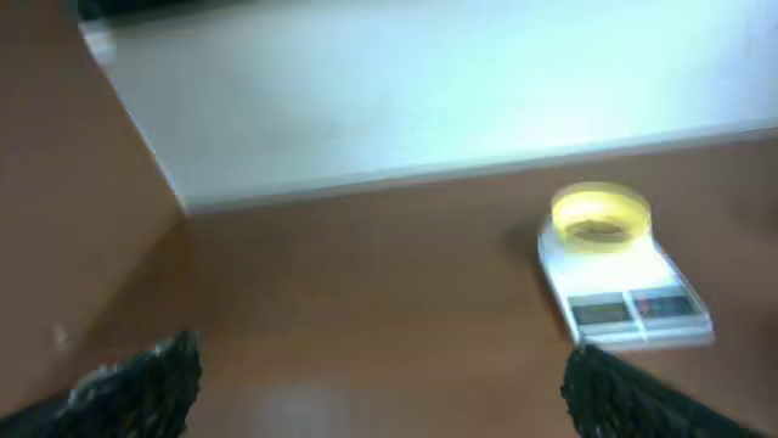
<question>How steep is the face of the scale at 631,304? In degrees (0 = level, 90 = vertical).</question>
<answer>8 degrees</answer>
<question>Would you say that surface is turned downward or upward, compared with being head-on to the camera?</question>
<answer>Up</answer>
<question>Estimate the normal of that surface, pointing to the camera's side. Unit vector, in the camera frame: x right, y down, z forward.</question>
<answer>(-0.16, -0.73, -0.67)</answer>
